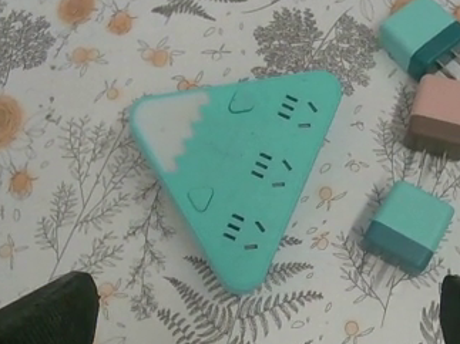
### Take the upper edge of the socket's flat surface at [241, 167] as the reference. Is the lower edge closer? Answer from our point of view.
yes

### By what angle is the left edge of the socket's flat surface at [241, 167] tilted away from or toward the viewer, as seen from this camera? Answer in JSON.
{"direction": "toward", "degrees": 4}

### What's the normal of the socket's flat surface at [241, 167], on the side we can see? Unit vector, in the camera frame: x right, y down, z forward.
x=0.05, y=-0.25, z=-0.97

